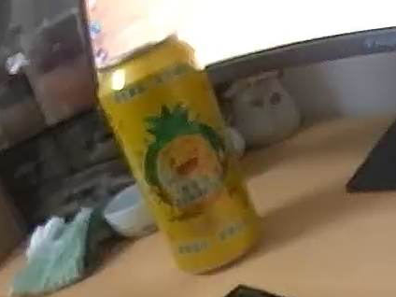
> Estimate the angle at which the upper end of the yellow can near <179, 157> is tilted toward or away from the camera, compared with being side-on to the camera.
17° toward
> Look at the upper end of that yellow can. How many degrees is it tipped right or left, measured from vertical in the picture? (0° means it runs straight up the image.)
22° left
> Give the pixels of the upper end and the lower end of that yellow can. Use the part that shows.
<137, 50> and <225, 265>
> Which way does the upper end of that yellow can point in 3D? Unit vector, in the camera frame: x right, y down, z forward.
[-0.37, -0.89, -0.28]
